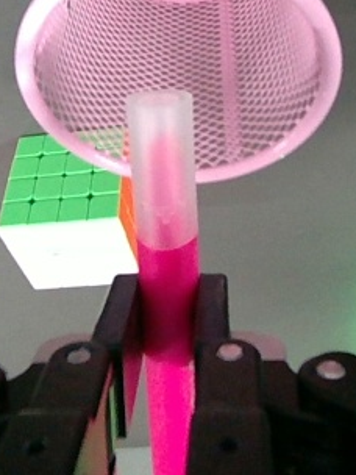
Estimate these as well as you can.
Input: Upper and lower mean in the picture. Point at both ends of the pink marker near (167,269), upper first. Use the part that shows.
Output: (161,91) and (174,474)
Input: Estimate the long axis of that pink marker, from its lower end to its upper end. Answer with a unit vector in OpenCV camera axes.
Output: (-0.03, -0.87, -0.49)
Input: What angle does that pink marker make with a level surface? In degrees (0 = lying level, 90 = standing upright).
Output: 28 degrees
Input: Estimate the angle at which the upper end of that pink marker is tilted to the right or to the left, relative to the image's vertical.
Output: left by 2 degrees
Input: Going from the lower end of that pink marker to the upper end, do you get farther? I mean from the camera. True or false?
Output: false
